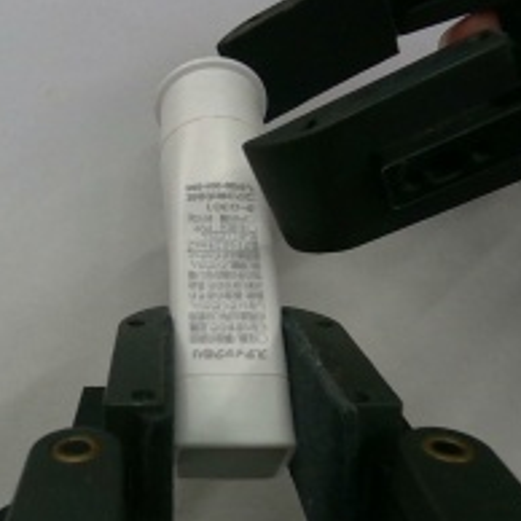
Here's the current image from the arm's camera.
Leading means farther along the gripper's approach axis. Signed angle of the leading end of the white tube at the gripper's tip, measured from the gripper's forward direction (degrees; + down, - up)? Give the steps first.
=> Ends: upper x=192, y=59; lower x=245, y=478
Axis, lower to upper (right, down, forward): x=-0.14, y=-0.81, z=0.58
Fingers: x=-0.14, y=-0.21, z=0.97
Result: -42
